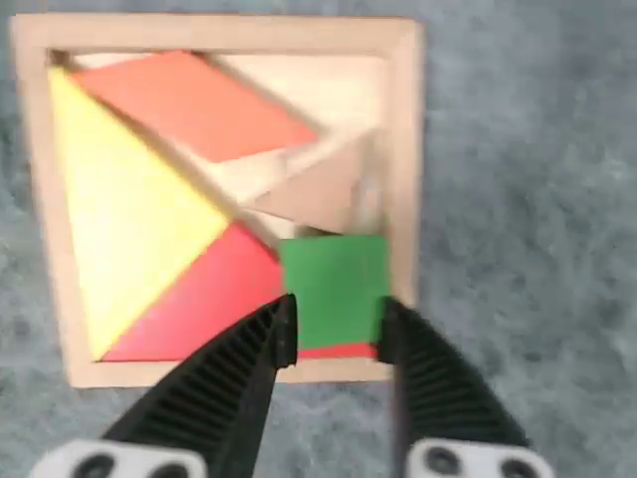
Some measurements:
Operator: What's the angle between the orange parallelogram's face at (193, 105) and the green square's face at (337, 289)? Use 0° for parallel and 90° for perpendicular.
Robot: 4 deg
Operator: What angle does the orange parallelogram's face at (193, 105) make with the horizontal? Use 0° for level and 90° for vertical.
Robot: 2 deg
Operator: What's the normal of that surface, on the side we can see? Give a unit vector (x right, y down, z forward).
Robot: [0.05, 0.17, -0.98]
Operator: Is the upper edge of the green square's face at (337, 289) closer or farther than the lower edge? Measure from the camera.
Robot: closer
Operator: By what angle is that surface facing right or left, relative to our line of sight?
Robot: right by 6 deg
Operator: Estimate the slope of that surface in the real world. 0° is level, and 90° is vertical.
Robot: 6 deg
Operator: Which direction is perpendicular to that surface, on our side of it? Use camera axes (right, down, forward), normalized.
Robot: [0.06, 0.11, -0.99]
